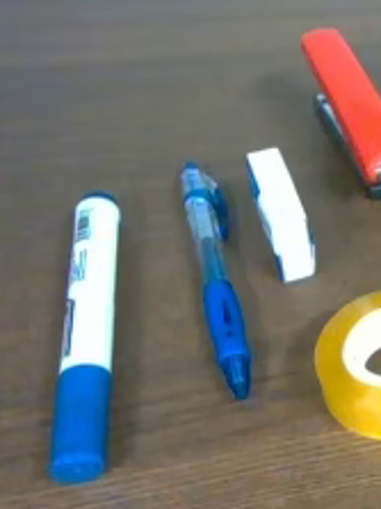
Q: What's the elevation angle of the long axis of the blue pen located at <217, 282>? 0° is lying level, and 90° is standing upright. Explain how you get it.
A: Ends: upper <194, 162>; lower <240, 399>
Axis, lower to upper (right, down, forward): (-0.08, -0.62, 0.78)
Up: (-0.27, -0.73, -0.63)
Result: 1 deg
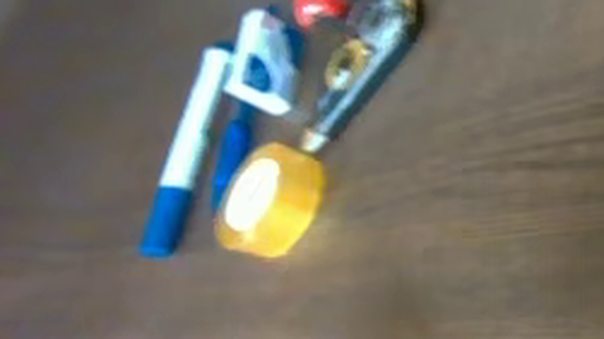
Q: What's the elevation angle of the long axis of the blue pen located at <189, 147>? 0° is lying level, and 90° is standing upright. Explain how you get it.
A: Ends: lower <155, 257>; upper <221, 42>
Axis, upper to lower (right, down, forward): (-0.19, 0.93, -0.31)
Up: (-0.81, -0.36, -0.46)
Result: 2 deg
